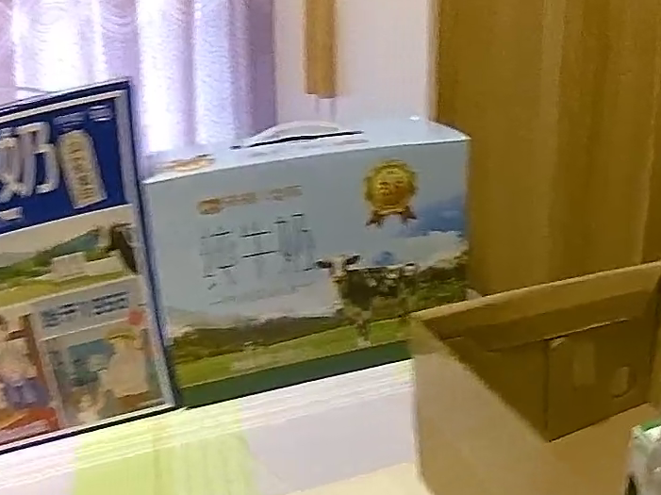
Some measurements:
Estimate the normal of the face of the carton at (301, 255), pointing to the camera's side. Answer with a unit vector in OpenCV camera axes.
[0.23, 0.28, -0.93]
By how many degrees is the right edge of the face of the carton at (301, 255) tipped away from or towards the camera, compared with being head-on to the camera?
away from the camera by 12°
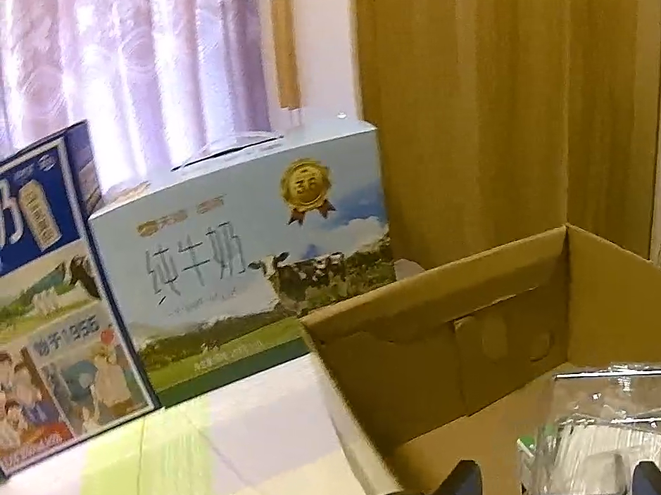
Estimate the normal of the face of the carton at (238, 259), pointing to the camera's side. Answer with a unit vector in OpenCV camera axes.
[0.22, 0.30, -0.93]
